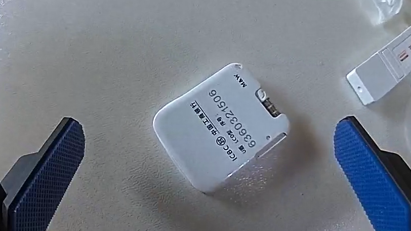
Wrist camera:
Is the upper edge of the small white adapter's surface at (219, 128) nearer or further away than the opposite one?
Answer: Further away
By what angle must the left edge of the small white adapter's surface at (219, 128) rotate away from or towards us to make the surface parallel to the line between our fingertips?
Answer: Turn it away from us by 1 degree
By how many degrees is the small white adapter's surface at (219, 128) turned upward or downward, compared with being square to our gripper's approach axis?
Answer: Upward by 40 degrees
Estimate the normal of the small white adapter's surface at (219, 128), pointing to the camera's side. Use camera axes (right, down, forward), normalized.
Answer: (0.01, -0.18, -0.98)
